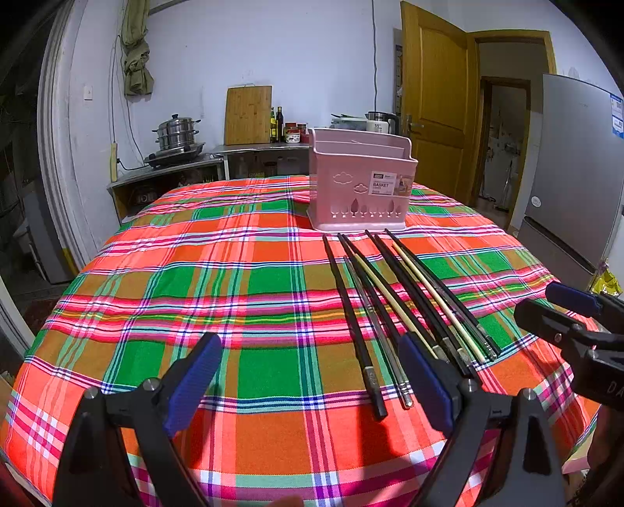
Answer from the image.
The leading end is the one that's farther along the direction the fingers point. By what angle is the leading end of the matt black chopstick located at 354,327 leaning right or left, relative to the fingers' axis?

6 deg left

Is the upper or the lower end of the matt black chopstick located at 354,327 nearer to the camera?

Lower

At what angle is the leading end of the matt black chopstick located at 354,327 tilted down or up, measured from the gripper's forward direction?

19 deg up

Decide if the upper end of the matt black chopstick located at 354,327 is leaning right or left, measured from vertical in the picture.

Left

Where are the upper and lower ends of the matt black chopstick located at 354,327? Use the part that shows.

323,234 and 382,419

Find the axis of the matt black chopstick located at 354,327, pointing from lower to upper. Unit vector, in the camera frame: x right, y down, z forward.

(-0.12, -0.52, 0.85)

